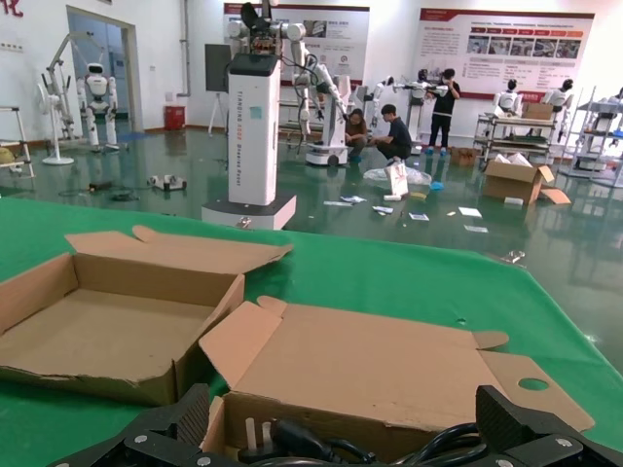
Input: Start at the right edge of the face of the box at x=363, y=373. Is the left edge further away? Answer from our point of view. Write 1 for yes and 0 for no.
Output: 0
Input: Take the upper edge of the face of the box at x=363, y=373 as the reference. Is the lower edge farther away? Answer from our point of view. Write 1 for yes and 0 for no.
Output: 0
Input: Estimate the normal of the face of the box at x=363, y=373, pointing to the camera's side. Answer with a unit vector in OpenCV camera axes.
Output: [0.11, -0.98, -0.15]
